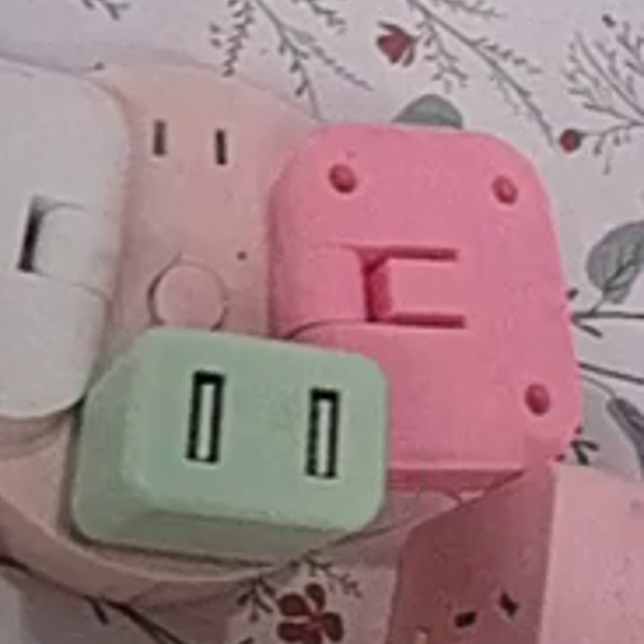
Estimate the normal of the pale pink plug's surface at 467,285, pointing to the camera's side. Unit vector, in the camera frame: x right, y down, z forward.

[0.36, -0.36, -0.86]

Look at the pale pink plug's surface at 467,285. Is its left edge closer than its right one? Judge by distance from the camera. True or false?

true

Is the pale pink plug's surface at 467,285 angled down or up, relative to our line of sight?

up

